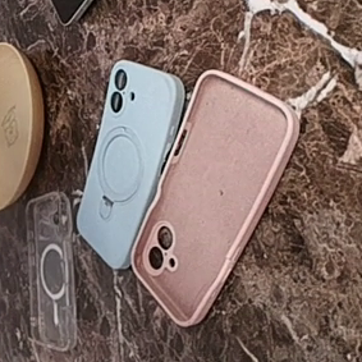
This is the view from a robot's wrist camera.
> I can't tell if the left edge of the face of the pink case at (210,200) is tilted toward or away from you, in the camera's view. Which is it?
Away.
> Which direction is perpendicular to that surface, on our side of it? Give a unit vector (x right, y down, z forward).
x=-0.66, y=-0.03, z=-0.75
